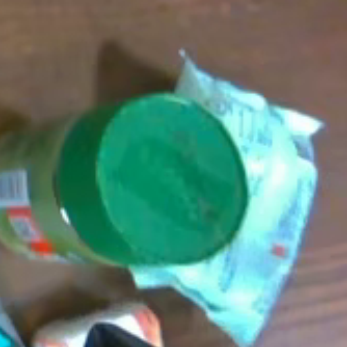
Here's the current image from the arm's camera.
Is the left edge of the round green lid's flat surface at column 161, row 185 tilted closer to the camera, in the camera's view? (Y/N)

Y

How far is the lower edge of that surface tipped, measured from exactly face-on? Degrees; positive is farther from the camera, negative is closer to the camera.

-7

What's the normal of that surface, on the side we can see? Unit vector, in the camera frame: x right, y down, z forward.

x=0.70, y=-0.10, z=-0.71

